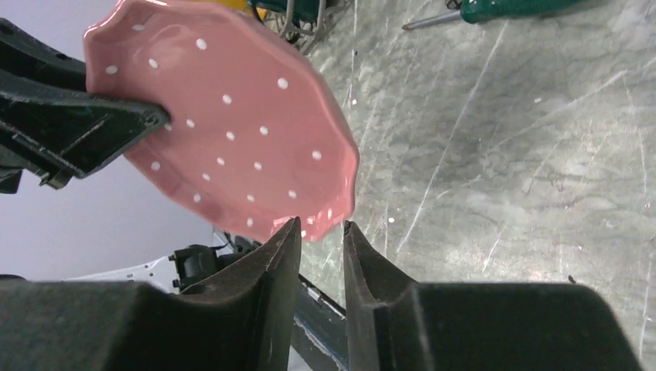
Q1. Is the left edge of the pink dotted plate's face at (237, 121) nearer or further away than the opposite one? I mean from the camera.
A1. further away

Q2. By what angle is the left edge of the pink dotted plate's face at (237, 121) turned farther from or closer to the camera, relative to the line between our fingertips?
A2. 16° farther

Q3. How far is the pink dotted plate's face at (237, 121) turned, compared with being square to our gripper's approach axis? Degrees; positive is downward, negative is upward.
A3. -6

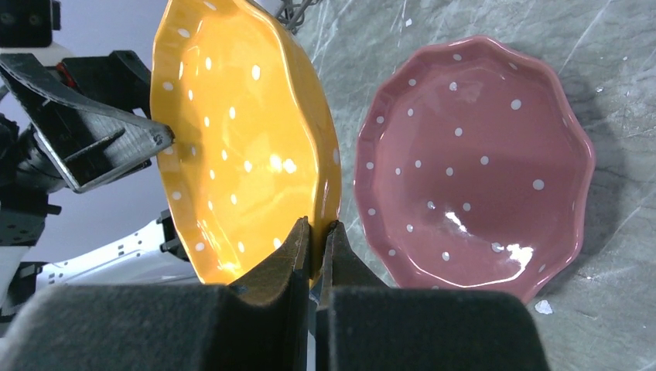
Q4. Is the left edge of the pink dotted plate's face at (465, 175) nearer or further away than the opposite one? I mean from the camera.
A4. further away

